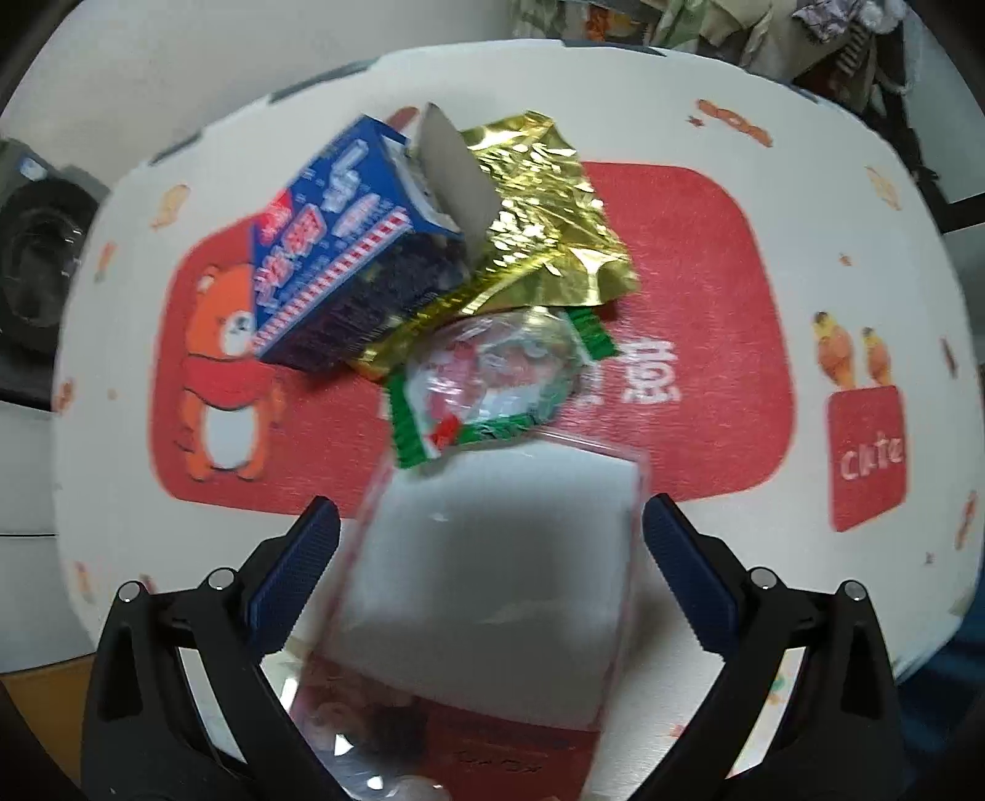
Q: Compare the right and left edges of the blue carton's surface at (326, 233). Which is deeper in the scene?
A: Left.
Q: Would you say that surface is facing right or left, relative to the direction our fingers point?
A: Left.
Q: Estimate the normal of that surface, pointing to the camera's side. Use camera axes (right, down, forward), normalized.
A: (-0.40, -0.05, -0.91)
